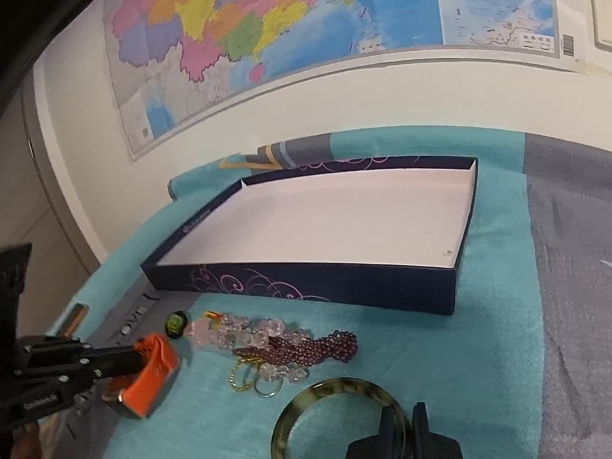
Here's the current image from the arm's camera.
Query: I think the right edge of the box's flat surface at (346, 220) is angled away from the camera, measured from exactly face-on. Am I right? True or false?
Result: False
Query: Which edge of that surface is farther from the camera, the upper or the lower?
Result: The upper edge
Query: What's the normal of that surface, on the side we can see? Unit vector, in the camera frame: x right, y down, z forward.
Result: [-0.30, -0.84, -0.46]
